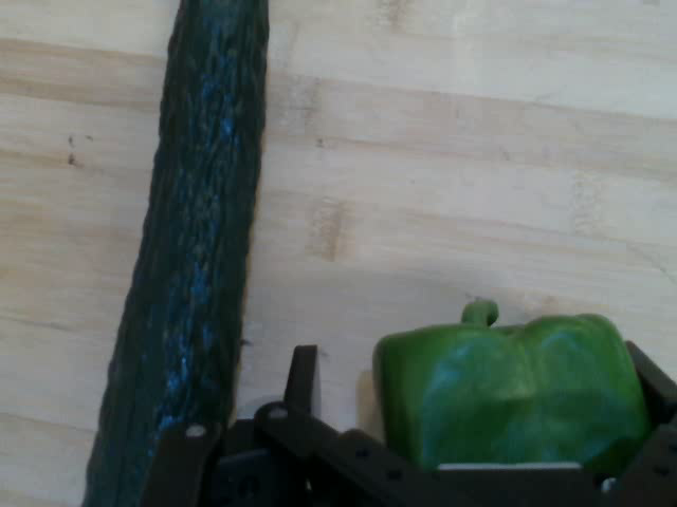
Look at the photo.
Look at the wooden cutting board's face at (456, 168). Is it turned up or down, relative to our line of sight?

up

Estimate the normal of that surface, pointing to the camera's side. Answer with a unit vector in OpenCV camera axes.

[-0.10, -0.31, -0.94]

